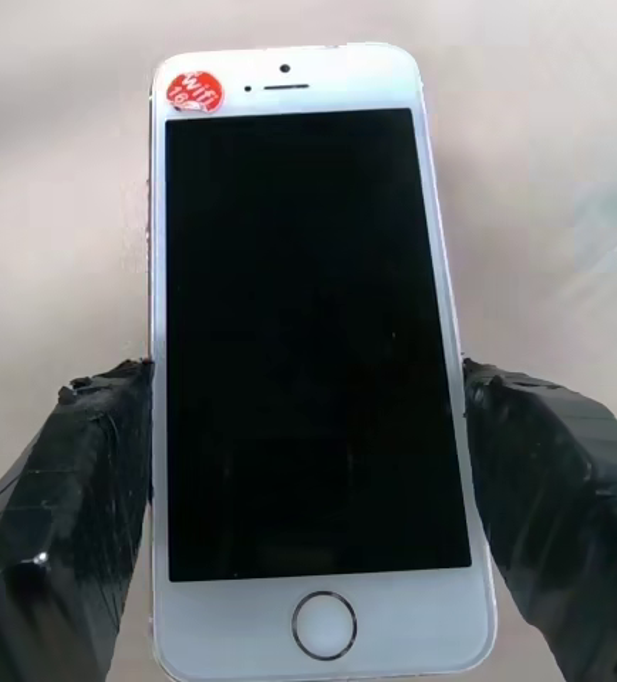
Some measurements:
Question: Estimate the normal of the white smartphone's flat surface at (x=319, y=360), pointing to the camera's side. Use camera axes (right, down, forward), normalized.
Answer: x=0.06, y=-0.29, z=-0.96

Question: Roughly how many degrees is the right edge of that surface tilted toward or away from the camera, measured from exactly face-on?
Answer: 5 degrees away

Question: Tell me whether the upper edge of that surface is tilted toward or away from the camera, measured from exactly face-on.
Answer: away

